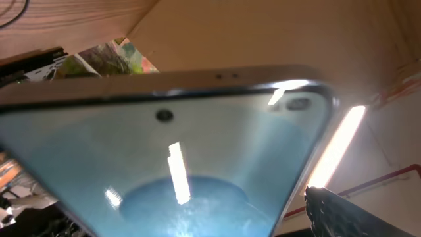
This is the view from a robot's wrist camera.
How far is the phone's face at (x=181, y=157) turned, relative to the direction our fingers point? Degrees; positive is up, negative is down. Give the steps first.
Normal (right, down, forward): (0.11, 0.57, -0.81)
Fingers: (0.00, -0.44, 0.90)
Result: -9
